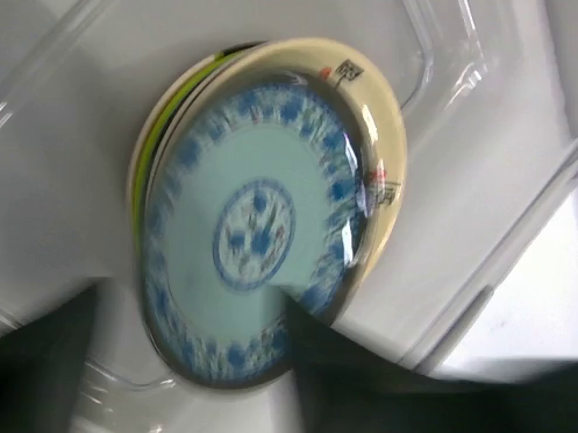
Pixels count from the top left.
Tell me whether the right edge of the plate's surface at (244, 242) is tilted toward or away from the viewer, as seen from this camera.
Away
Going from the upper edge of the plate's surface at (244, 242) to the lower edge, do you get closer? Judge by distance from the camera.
No
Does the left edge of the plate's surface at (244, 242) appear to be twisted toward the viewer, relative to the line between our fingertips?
Yes
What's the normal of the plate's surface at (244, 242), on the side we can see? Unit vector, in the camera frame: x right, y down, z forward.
[0.70, 0.22, -0.68]
